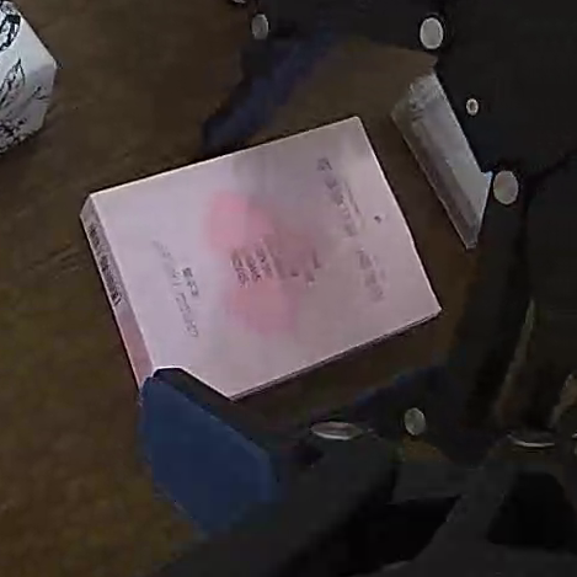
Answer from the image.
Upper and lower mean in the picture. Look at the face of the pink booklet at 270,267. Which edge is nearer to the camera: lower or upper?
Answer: lower
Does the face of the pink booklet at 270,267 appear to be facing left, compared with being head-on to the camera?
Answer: no
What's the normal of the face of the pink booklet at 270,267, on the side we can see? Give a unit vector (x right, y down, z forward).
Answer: (0.31, -0.25, -0.91)
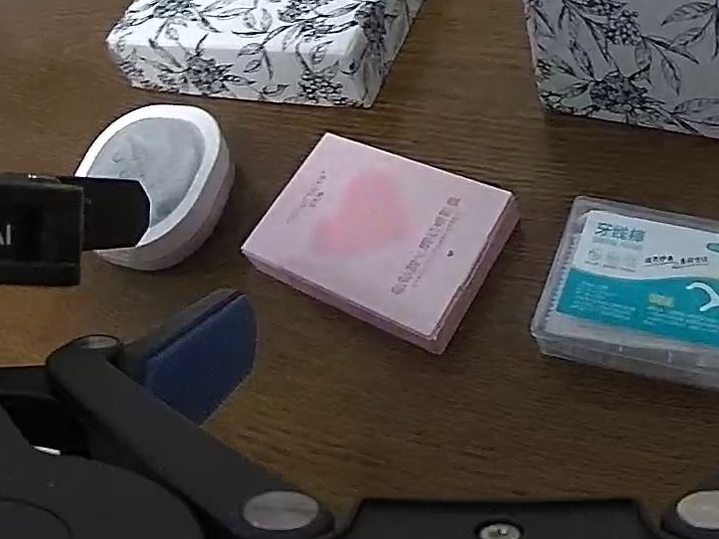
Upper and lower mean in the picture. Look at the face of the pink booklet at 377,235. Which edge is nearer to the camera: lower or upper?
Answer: lower
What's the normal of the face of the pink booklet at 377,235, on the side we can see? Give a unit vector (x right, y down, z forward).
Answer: (-0.29, -0.50, -0.81)
